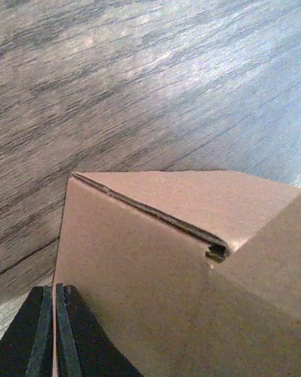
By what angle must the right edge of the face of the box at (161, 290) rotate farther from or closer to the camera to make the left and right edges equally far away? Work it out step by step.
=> Normal (right, down, forward): [-0.67, 0.06, -0.74]
Result: turn it 43 degrees farther from the camera
